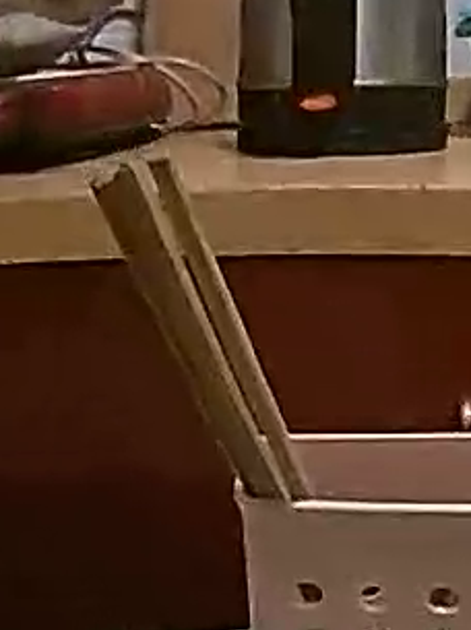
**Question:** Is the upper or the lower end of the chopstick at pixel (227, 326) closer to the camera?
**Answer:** upper

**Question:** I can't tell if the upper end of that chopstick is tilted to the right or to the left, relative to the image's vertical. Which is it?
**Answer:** left

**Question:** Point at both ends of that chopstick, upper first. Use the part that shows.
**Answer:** (154, 151) and (304, 499)

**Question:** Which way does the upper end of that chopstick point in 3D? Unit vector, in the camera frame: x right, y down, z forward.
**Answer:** x=-0.36, y=-0.83, z=-0.41

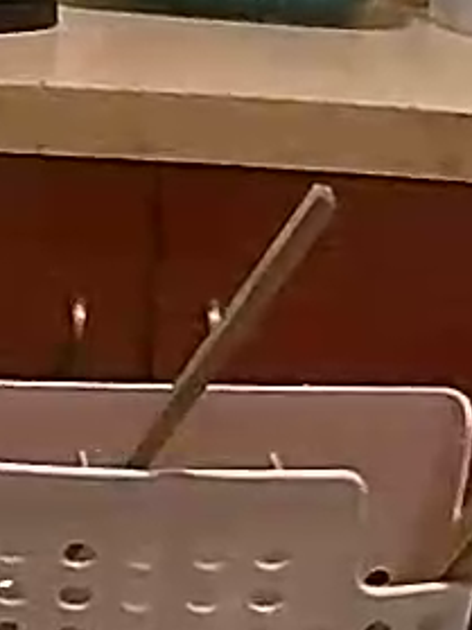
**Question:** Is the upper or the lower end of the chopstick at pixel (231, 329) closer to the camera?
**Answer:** upper

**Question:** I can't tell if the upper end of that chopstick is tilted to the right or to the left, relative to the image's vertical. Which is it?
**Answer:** right

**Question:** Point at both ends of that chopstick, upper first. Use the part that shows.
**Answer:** (332, 188) and (129, 470)

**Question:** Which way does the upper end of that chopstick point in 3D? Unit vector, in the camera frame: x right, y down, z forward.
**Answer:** x=0.54, y=-0.75, z=-0.38

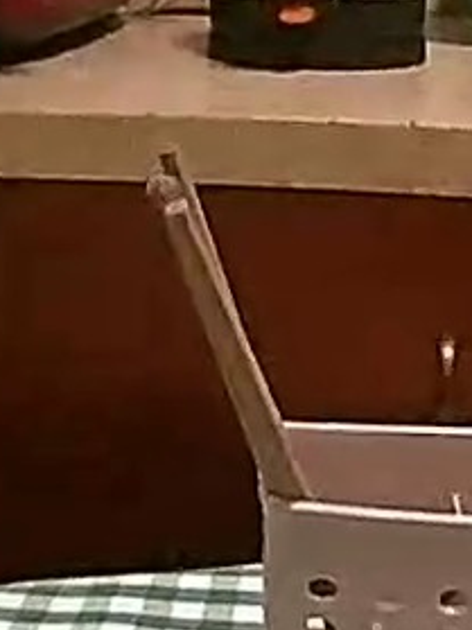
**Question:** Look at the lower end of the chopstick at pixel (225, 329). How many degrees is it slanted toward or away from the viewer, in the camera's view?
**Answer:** away by 34 degrees

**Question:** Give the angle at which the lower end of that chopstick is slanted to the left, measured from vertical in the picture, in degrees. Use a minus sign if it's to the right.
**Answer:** -21

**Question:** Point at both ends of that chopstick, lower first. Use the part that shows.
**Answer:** (291, 503) and (159, 155)

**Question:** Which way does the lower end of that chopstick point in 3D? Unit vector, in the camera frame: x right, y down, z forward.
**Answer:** x=0.29, y=0.79, z=0.55

